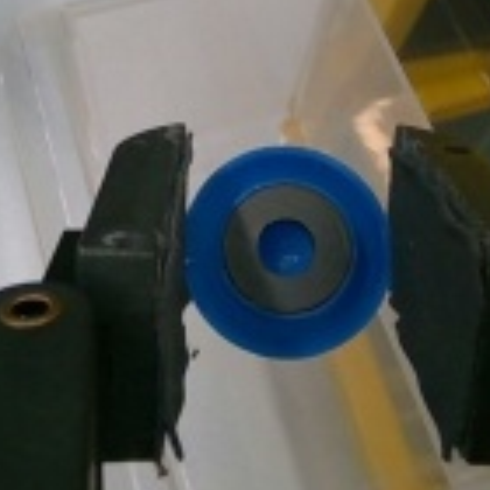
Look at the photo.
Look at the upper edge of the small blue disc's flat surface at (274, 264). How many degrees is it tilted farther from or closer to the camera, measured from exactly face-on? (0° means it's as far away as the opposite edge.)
farther by 3°

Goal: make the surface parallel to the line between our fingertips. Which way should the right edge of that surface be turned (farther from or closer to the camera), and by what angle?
turn it farther from the camera by 6°

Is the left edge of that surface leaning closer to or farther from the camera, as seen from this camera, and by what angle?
farther by 1°

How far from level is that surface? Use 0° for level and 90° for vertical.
18°

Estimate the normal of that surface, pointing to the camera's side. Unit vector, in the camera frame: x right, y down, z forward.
x=-0.06, y=-0.08, z=-0.99

